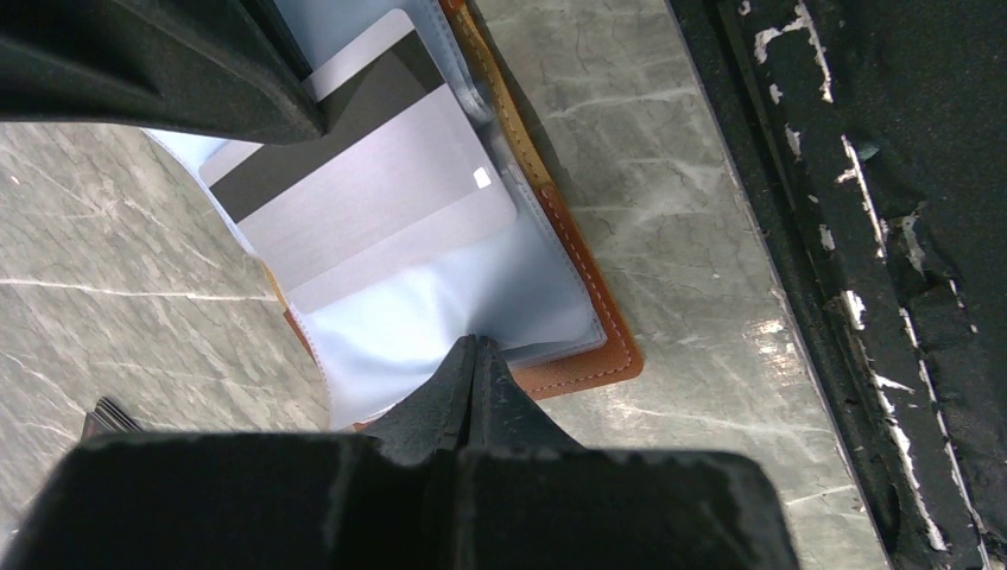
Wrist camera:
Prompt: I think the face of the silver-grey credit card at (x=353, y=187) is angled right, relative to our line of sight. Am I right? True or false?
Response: false

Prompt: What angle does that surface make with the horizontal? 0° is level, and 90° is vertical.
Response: 6 deg

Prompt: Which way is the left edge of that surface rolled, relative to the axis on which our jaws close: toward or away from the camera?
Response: away from the camera

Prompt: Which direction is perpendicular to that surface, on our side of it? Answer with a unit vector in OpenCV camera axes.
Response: x=-0.27, y=0.44, z=-0.85

